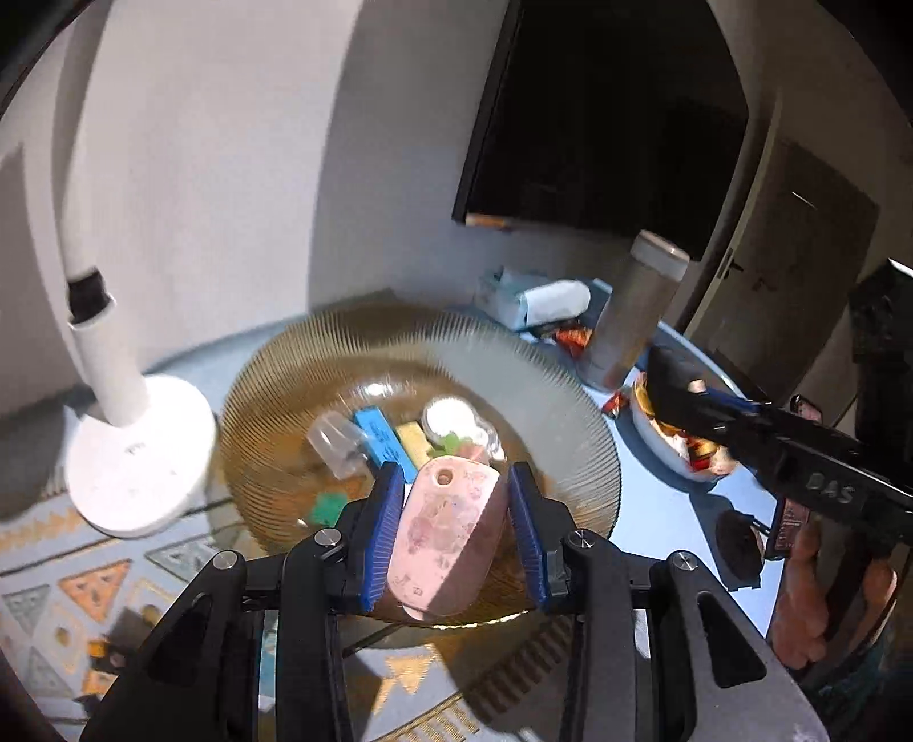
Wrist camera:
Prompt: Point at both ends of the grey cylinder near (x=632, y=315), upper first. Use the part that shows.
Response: (x=670, y=242) and (x=590, y=386)

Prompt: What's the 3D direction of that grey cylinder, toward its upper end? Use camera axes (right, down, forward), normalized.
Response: [0.26, -0.75, -0.60]

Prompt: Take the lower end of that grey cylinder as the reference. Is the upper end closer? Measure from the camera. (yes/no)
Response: Yes

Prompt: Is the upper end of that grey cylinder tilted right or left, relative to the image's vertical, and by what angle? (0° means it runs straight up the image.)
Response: 29° right

